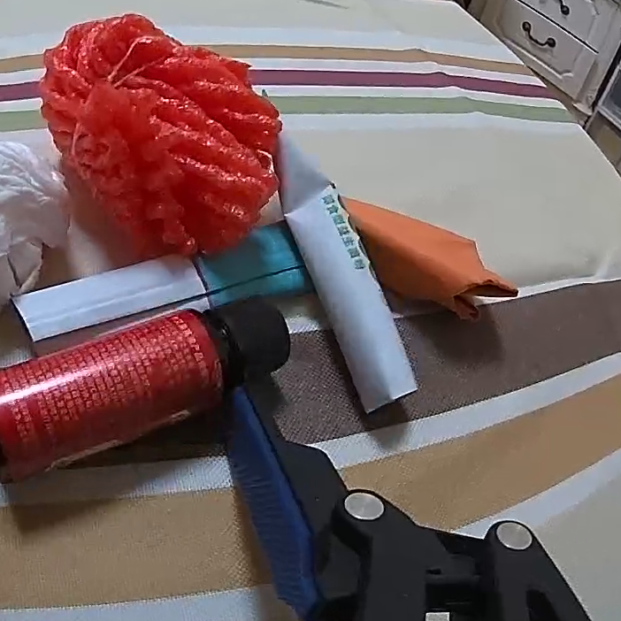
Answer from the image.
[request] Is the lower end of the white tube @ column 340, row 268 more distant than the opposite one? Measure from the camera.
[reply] no
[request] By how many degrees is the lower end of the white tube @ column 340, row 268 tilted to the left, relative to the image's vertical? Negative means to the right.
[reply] -23
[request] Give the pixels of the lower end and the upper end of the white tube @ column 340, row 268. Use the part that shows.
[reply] column 391, row 402 and column 280, row 137
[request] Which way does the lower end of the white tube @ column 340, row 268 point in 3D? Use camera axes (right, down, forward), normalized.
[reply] [0.34, 0.88, -0.33]
